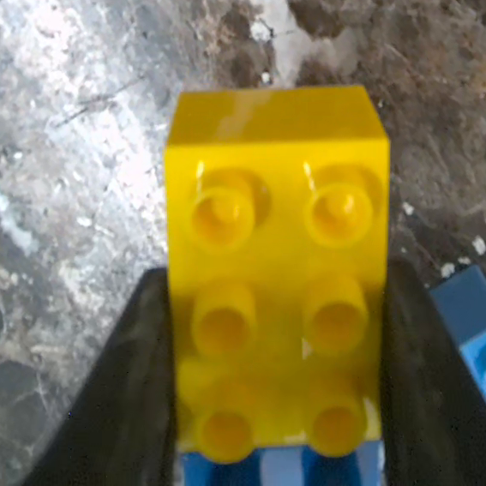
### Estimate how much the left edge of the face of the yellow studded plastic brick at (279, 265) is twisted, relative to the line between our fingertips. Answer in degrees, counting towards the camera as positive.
3

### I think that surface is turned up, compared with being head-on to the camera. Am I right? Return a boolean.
false

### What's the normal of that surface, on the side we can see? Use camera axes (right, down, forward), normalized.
x=-0.01, y=0.49, z=-0.87

